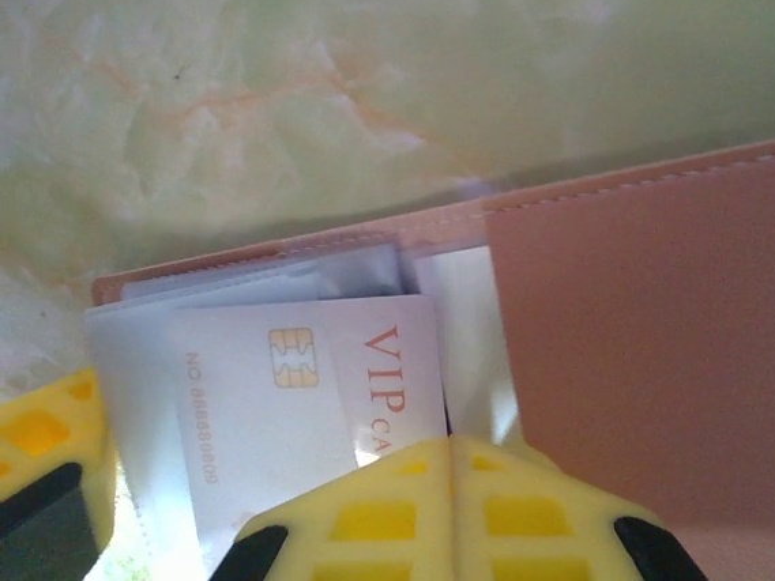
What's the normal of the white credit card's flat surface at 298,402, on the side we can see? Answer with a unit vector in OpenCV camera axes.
[-0.32, 0.17, -0.93]
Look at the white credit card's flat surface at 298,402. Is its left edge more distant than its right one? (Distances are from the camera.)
Yes.
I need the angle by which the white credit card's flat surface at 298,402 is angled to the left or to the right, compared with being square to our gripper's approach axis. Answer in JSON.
{"direction": "left", "degrees": 13}
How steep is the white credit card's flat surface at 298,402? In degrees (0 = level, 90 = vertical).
8 deg.
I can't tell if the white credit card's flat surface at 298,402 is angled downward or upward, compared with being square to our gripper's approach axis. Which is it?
Up.
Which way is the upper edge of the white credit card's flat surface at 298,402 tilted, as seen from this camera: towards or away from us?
Towards.
